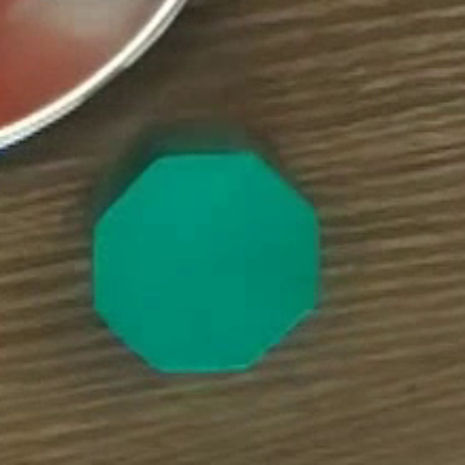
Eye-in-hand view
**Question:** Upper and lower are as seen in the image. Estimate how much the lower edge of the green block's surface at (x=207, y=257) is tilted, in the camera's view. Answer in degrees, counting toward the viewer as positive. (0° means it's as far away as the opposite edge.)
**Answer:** -7

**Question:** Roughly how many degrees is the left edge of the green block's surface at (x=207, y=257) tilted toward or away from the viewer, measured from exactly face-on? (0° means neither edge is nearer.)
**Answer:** 0 deg

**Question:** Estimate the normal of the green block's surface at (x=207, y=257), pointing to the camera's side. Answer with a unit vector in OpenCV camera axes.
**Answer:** x=0.02, y=0.10, z=-0.99

